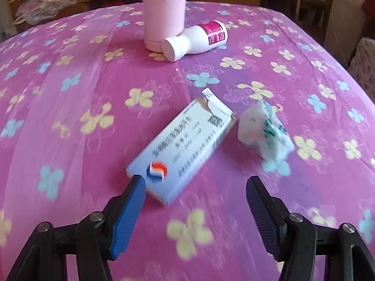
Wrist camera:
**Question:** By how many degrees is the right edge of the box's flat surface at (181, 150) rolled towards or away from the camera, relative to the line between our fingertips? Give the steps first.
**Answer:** Normal (right, down, forward): [0.06, -0.55, -0.84]
Line between the fingertips: [1.00, 0.01, -0.03]
Result: 5 degrees away

